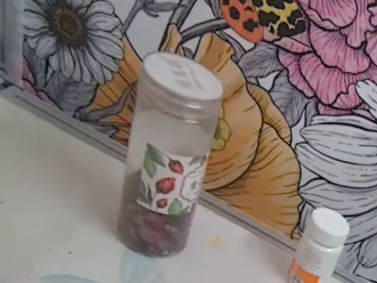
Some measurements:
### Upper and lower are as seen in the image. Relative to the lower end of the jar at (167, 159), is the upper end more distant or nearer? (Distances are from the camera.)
Nearer.

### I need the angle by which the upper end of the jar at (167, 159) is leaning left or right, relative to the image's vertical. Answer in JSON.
{"direction": "right", "degrees": 10}

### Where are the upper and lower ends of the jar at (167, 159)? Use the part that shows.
(185, 57) and (150, 255)

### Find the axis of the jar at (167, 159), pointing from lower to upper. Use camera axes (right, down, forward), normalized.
(0.22, -0.85, -0.48)

